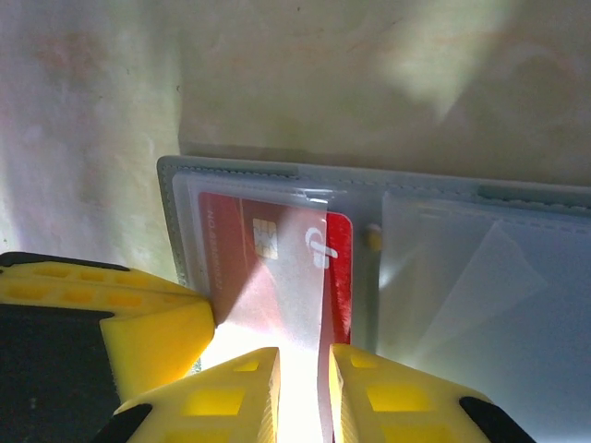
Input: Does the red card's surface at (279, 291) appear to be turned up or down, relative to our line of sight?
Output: down
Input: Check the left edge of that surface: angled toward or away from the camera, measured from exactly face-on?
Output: away
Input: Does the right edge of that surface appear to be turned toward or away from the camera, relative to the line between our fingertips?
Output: toward
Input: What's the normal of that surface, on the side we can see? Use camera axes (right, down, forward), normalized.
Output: x=-0.59, y=0.28, z=-0.76
